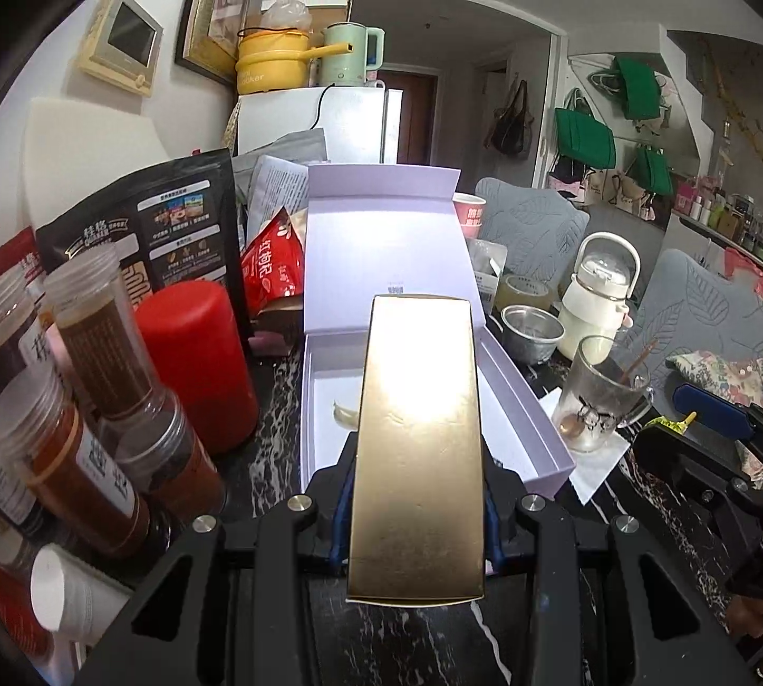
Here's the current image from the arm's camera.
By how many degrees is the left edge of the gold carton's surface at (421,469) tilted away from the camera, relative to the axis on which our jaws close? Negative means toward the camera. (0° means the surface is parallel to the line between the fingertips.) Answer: -3
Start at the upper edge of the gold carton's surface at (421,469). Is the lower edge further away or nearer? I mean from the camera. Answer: Nearer
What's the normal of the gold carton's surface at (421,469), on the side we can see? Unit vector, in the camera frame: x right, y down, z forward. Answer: (-0.01, -0.56, -0.83)
